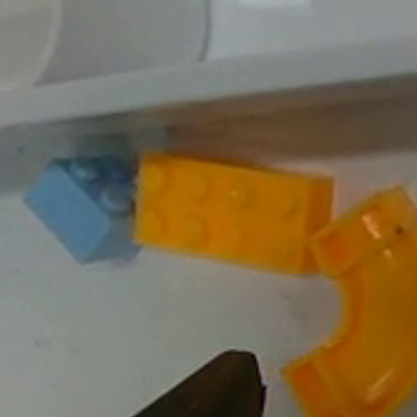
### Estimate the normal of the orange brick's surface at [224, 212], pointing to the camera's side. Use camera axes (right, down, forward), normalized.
(-0.49, 0.17, -0.86)

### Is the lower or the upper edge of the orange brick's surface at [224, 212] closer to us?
Upper.

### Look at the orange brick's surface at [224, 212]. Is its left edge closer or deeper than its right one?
Deeper.

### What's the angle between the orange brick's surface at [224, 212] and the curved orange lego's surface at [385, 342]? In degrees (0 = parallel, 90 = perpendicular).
4°.

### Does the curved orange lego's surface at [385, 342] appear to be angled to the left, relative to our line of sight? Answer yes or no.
Yes.

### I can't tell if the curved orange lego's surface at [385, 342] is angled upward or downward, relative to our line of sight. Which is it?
Down.

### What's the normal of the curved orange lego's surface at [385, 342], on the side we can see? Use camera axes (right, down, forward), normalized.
(-0.44, 0.14, -0.89)

